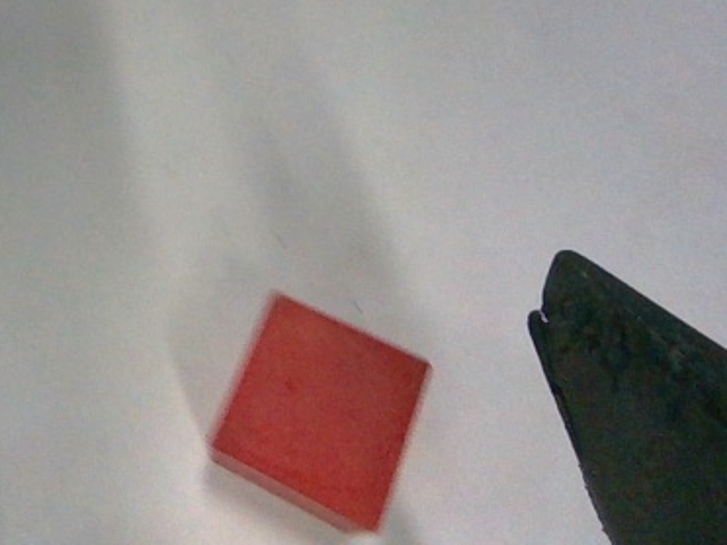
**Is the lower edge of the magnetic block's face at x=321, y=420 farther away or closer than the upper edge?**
Closer

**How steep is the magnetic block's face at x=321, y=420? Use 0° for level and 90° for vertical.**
9 degrees

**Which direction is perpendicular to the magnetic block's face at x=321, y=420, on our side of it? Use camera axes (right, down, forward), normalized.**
(0.03, -0.45, -0.89)

